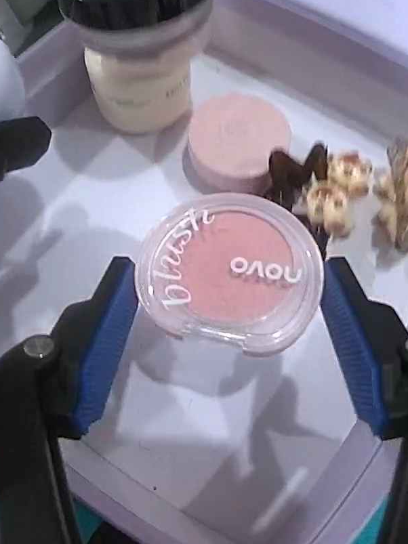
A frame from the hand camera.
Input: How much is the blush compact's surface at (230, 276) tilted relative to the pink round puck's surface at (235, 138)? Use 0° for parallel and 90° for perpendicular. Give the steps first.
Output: Normal (right, down, forward): [-0.05, -0.37, -0.93]
Other normal: [-0.06, -0.26, -0.96]
Result: 7 degrees
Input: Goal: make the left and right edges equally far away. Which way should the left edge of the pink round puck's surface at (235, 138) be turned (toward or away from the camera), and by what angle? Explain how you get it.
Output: Normal (right, down, forward): [-0.06, -0.26, -0.96]
Result: 0 degrees
